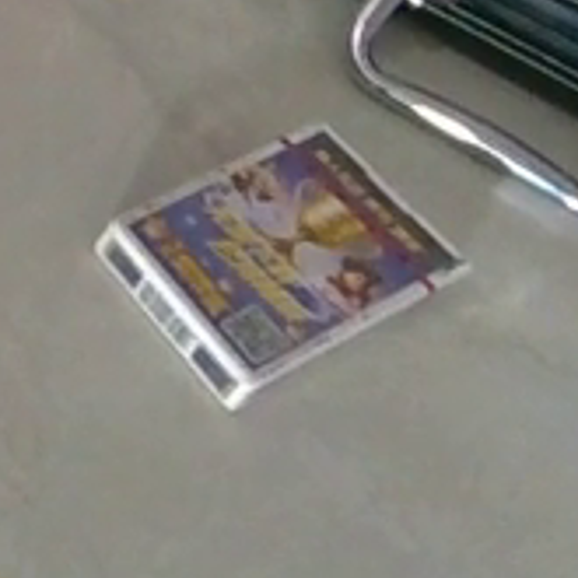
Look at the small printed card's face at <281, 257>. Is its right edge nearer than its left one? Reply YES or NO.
NO
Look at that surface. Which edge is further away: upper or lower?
upper
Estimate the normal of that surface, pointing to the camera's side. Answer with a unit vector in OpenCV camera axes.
[0.40, -0.50, -0.77]
